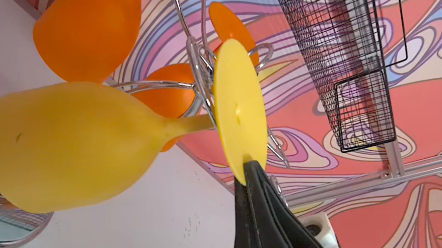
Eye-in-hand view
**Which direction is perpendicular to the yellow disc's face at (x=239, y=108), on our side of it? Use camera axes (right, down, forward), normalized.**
(0.89, -0.13, -0.43)

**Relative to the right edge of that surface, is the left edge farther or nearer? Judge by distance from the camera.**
Nearer

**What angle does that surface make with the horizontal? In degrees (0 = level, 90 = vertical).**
11 degrees

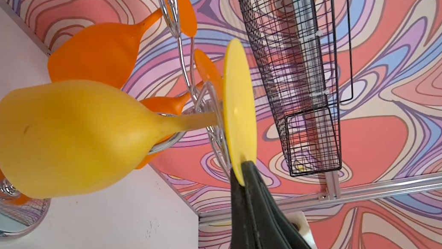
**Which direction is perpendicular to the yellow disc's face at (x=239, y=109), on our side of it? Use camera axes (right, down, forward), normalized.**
(0.95, -0.10, -0.31)

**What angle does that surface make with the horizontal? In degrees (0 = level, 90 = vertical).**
11 degrees

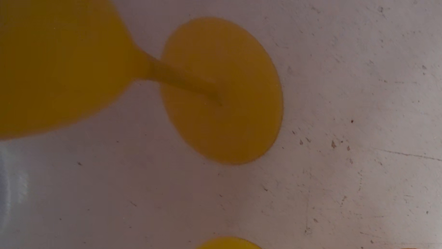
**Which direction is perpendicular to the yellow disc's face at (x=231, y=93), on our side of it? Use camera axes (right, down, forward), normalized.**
(-0.60, -0.08, -0.79)

